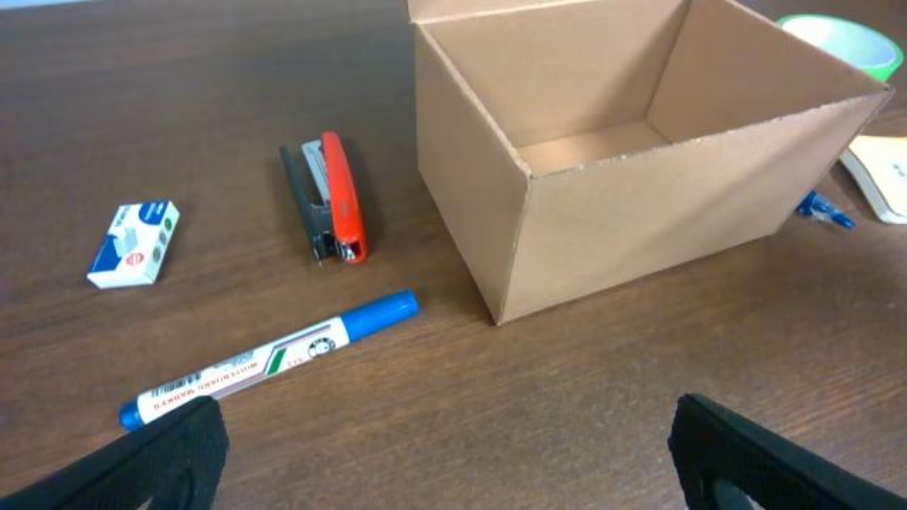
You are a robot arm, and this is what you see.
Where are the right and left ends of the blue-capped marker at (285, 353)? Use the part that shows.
(416, 301) and (119, 418)
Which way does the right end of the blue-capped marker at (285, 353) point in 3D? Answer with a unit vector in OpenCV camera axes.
(0.89, -0.33, 0.32)
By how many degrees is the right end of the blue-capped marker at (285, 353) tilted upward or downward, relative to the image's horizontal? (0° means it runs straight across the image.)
Upward by 21°
